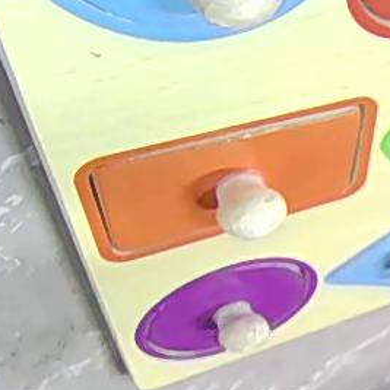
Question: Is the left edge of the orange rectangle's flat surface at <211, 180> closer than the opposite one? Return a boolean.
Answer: true

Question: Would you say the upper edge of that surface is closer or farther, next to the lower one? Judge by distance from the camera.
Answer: closer

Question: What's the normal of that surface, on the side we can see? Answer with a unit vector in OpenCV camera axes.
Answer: (0.37, 0.77, -0.52)

